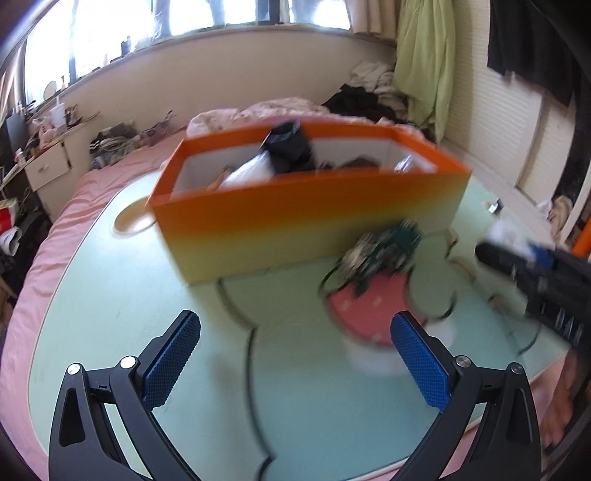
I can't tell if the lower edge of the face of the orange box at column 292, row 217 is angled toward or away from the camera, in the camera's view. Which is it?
Away
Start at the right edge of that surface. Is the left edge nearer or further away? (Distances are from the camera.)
Nearer
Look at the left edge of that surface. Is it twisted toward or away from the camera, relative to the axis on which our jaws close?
Toward
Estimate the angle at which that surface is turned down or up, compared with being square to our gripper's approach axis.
Down by 30°
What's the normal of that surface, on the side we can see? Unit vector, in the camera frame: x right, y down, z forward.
[0.26, 0.66, -0.70]
